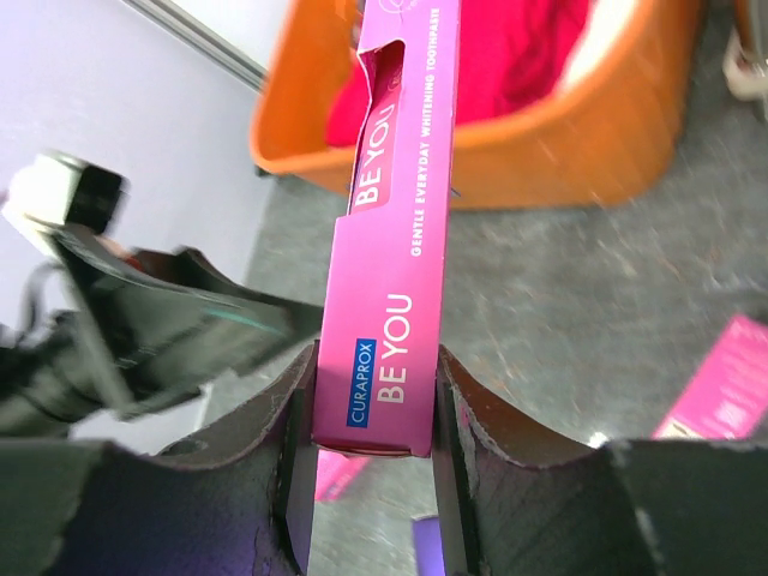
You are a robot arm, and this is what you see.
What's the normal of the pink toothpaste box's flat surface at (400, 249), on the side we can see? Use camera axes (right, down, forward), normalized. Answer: x=-0.15, y=-0.28, z=-0.95
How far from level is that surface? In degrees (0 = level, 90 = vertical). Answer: 32°
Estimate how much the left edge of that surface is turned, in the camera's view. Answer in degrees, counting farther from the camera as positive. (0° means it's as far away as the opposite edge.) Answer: 7
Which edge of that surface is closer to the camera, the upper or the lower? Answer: the lower edge
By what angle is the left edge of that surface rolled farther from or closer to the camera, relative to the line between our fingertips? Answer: farther from the camera by 9°
